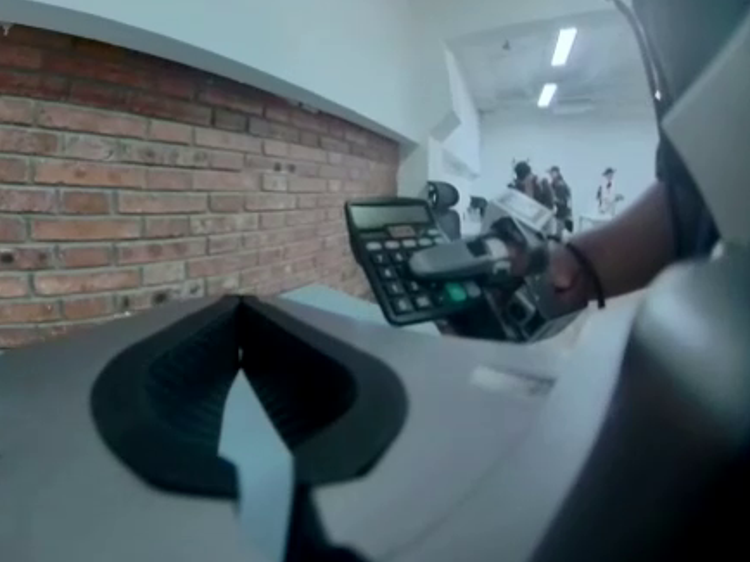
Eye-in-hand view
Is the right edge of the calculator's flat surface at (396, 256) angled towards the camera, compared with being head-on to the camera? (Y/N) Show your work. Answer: Normal (right, down, forward): [0.41, -0.43, -0.80]
Result: N
